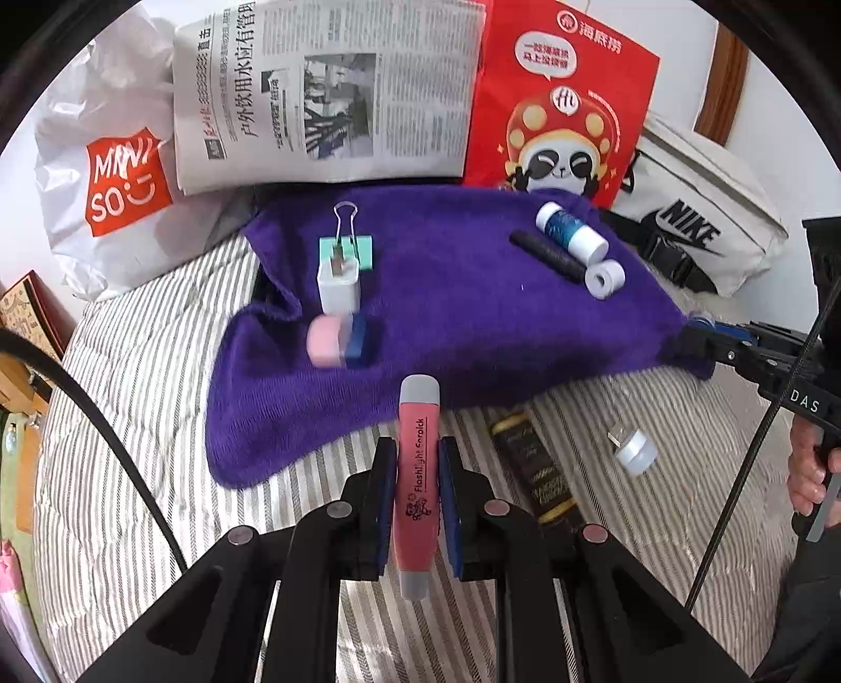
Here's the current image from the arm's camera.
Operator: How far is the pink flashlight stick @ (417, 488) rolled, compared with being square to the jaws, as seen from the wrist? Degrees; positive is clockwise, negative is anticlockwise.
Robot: 3
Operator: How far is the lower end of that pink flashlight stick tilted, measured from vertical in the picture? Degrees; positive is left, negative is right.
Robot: 2
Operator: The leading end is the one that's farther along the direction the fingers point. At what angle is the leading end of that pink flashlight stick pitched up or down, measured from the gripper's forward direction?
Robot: up by 48°
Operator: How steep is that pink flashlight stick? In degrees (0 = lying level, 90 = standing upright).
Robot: 8°
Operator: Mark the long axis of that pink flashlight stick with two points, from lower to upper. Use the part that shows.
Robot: (412, 600) and (421, 374)
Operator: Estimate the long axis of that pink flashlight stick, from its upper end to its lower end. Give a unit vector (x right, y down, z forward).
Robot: x=-0.03, y=0.85, z=-0.52
